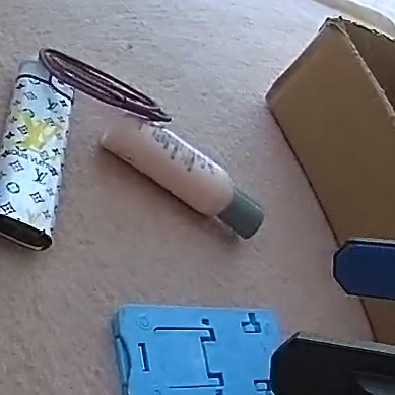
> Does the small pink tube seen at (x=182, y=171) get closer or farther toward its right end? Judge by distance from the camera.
farther
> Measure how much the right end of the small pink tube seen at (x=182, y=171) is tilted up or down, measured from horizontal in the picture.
35 deg down
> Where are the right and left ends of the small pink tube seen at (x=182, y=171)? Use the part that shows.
(x=259, y=228) and (x=103, y=117)
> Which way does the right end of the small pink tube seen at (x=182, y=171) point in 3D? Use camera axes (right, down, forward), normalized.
[0.77, 0.51, 0.38]
